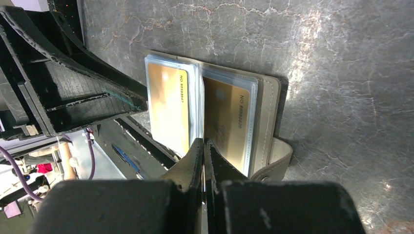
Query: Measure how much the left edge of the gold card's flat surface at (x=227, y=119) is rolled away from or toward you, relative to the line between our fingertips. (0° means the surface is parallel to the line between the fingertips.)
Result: 45 degrees away from me
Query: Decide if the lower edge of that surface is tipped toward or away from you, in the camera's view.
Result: Away from me
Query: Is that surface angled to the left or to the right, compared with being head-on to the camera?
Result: To the left
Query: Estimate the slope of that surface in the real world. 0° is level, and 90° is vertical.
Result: 2 degrees
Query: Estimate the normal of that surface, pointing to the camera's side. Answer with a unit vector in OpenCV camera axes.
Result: (-0.71, 0.30, -0.64)
